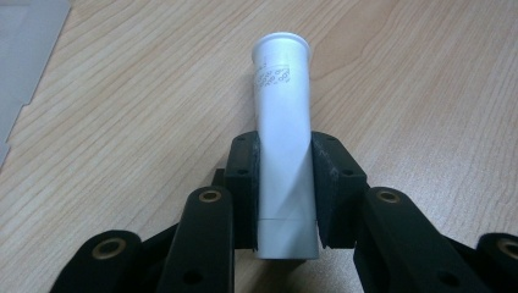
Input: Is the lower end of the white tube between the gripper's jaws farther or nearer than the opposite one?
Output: Nearer
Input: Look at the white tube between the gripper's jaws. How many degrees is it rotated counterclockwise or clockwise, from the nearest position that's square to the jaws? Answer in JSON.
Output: {"direction": "none", "degrees": 0}
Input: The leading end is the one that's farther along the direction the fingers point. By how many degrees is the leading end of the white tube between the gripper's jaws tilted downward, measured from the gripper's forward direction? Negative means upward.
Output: -57
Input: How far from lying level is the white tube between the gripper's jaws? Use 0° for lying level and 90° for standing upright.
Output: 10 degrees
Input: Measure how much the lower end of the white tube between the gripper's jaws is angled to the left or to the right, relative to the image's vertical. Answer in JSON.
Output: {"direction": "right", "degrees": 2}
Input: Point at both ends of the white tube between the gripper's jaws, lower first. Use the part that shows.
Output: (289,258) and (282,33)
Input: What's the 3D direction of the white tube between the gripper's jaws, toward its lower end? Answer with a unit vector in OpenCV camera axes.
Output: (0.00, 0.96, -0.26)
